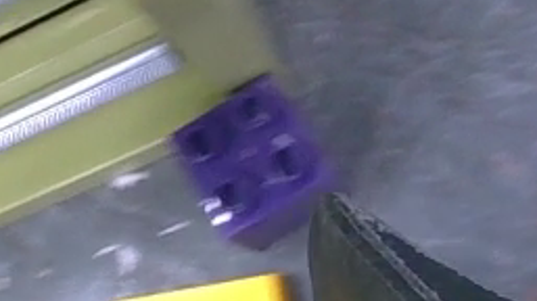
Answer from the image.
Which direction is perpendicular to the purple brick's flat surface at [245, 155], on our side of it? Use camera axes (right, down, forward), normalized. [-0.21, -0.10, -0.97]
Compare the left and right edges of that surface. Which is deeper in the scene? left
